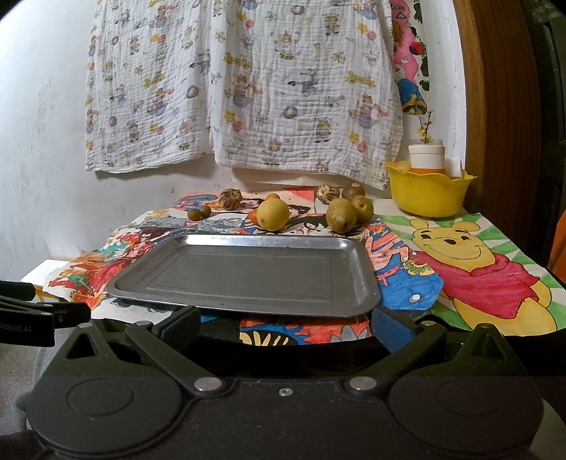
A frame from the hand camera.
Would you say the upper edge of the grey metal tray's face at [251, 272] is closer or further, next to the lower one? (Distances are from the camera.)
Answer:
Further.
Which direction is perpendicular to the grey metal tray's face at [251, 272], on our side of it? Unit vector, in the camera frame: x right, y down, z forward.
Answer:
(-0.04, -0.94, -0.33)
